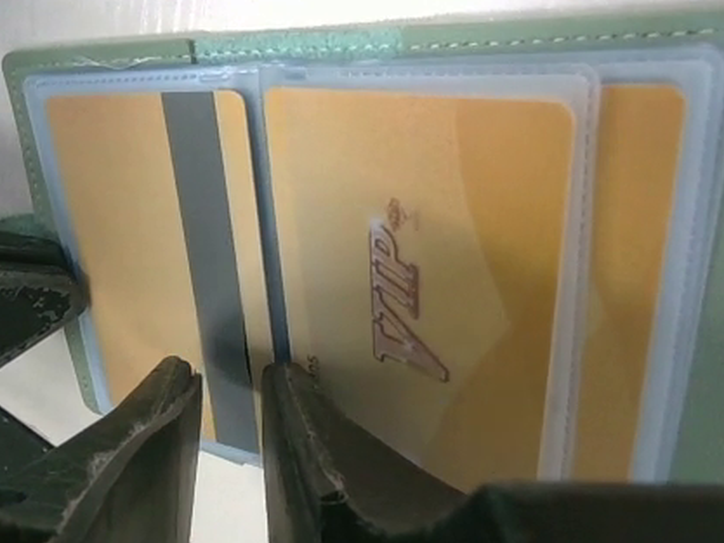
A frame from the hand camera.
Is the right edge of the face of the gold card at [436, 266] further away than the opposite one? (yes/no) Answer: No.
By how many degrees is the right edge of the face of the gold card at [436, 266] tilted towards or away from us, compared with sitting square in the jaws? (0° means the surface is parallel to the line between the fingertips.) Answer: 31 degrees towards us.
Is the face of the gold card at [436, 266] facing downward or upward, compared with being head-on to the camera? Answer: Downward.
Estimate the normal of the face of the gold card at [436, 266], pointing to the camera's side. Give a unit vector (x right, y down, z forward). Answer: [-0.38, 0.38, -0.84]
